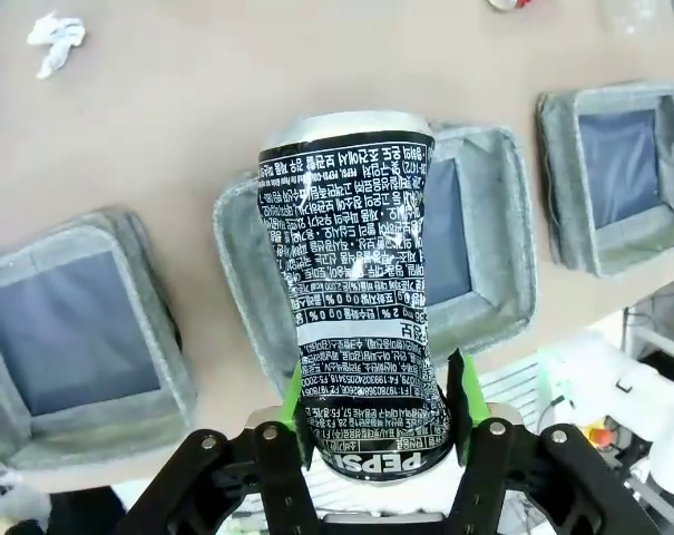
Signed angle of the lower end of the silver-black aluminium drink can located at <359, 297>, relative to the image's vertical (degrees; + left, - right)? -7
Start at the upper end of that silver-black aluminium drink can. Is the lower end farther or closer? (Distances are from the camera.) Farther.
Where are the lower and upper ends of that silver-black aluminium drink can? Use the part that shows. <384, 481> and <335, 112>
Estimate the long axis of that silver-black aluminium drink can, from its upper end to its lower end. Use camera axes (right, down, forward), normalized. [0.13, 0.98, 0.12]
